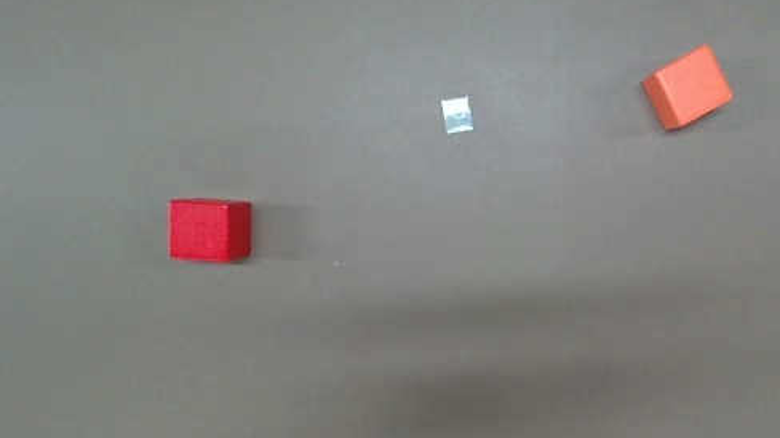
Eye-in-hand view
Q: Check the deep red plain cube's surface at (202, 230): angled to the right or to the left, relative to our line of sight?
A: to the left
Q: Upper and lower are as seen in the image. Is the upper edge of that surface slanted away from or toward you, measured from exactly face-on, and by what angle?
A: toward me by 4°
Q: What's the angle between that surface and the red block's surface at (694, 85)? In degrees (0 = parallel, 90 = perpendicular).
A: 2°
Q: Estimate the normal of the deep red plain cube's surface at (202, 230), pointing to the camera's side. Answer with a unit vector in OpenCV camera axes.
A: (-0.19, 0.05, -0.98)
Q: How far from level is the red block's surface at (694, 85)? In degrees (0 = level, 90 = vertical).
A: 2°
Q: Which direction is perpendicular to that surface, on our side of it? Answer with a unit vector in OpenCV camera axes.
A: (-0.21, 0.09, -0.97)
